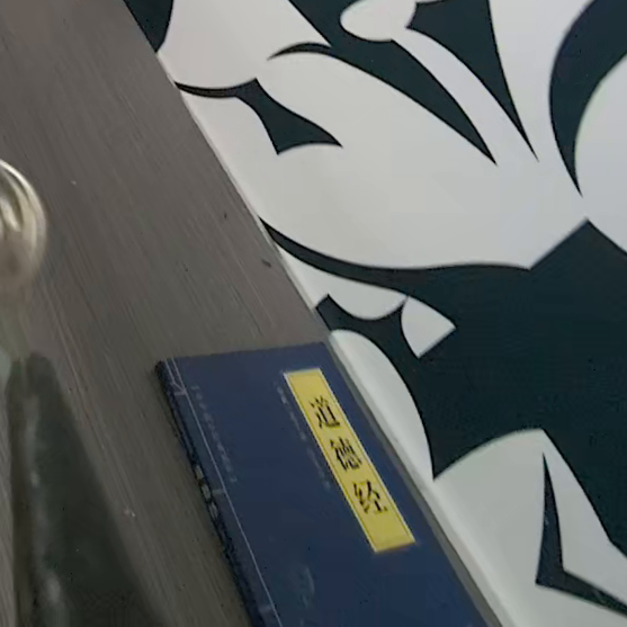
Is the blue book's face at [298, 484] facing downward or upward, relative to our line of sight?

up

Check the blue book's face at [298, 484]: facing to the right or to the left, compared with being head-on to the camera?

right

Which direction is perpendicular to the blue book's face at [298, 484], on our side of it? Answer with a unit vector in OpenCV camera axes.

[0.54, -0.56, -0.63]

